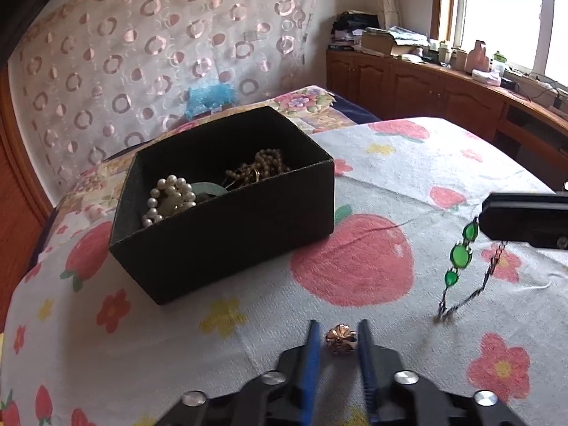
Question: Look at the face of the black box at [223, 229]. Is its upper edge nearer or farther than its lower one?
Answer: nearer

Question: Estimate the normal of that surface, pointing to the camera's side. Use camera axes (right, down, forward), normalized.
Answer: [0.36, 0.58, -0.74]

